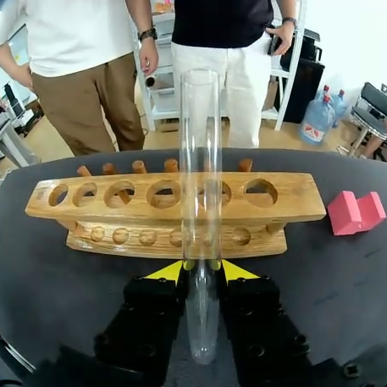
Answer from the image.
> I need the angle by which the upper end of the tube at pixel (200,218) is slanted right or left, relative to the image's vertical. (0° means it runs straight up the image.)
0 degrees.
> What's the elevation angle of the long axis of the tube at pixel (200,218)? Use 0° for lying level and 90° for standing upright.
35 degrees.
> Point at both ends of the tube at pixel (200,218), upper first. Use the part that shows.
(201,69) and (203,364)
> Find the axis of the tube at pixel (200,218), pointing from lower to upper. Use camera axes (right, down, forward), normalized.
[-0.01, -1.00, -0.03]
